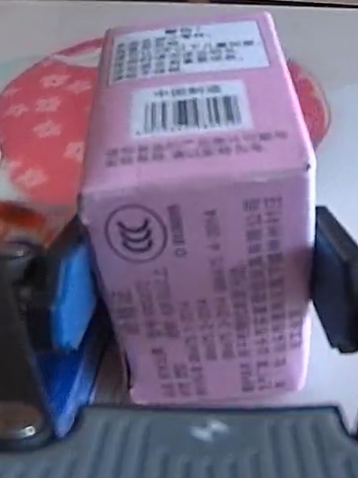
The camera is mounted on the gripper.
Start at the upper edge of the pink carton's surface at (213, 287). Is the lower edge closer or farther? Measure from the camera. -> Farther
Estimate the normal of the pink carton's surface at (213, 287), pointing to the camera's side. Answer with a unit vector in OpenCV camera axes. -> x=0.02, y=0.63, z=-0.77
